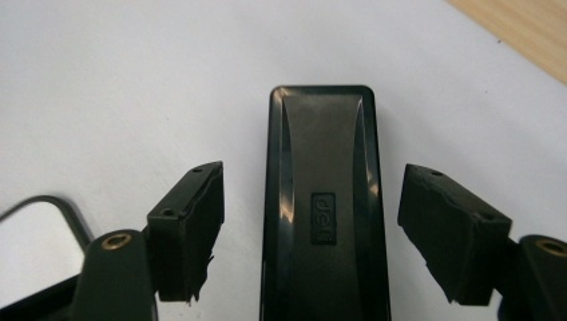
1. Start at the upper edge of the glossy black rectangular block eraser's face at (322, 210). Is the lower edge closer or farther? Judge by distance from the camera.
closer
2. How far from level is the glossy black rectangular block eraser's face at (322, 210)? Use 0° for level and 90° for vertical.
0 degrees
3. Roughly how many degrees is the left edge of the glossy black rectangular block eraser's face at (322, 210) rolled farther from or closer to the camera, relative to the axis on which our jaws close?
4 degrees farther from the camera
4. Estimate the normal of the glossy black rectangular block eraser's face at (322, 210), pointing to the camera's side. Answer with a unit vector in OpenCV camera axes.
(-0.06, -0.31, -0.95)
